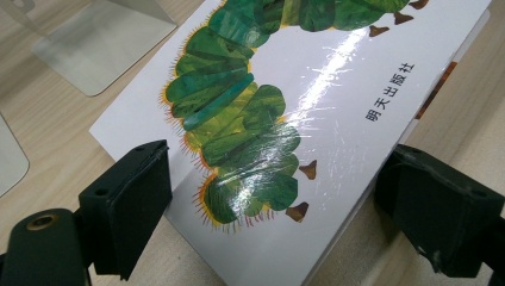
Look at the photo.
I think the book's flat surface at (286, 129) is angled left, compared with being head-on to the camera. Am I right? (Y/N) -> Y
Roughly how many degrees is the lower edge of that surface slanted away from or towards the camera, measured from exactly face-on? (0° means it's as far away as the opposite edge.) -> 25° towards the camera
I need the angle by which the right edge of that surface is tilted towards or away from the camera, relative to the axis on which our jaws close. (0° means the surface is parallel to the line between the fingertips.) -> 18° towards the camera
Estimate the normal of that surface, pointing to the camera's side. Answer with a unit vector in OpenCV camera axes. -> (-0.31, -0.36, -0.88)
